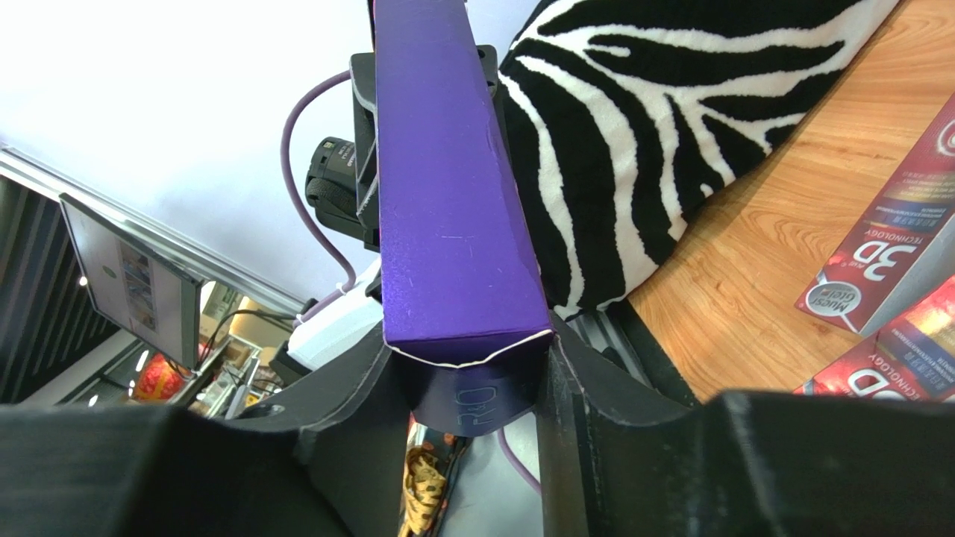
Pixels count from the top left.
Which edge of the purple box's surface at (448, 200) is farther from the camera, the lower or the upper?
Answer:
upper
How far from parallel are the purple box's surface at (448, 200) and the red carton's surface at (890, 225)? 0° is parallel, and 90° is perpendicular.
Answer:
63°
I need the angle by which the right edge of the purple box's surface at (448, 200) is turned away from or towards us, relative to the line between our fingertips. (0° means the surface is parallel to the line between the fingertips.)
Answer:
0°
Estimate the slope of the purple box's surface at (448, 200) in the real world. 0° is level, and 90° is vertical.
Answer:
63°
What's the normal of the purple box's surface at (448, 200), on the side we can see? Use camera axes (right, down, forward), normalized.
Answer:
[-0.01, -0.55, -0.84]
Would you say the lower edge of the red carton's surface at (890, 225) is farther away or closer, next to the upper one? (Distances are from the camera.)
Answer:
closer
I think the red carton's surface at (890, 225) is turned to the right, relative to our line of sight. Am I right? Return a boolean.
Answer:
false
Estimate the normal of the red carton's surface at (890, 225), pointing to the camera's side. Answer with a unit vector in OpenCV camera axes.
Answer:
[-0.85, -0.48, -0.22]
